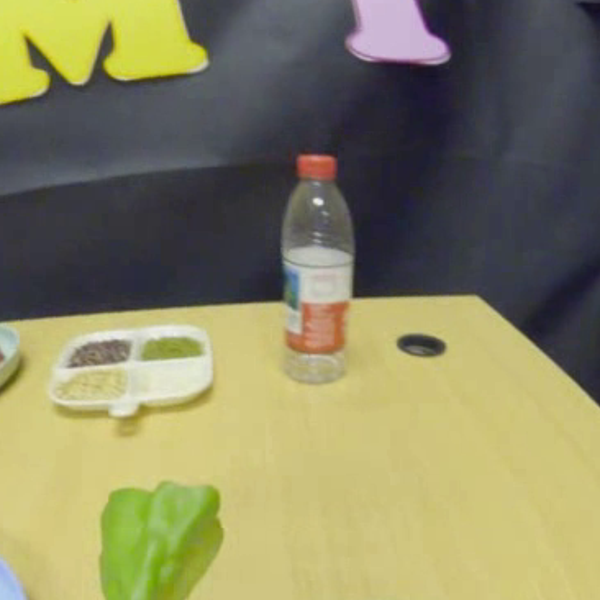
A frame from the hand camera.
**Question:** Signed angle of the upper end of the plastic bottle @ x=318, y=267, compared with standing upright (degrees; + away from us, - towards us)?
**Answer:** 7

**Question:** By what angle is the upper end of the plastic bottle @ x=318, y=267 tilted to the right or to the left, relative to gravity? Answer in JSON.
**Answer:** {"direction": "right", "degrees": 1}

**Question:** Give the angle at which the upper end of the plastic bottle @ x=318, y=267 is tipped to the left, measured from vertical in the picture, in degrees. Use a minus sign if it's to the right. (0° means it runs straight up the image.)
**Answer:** -1

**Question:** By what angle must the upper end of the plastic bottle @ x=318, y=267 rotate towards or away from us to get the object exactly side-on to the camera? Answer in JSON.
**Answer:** {"turn": "away", "degrees": 12}

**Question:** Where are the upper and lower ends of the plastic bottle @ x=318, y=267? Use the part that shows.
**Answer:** x=315, y=153 and x=313, y=382

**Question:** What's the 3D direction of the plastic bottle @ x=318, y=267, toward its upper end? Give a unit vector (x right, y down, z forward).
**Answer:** x=0.03, y=-0.96, z=-0.27

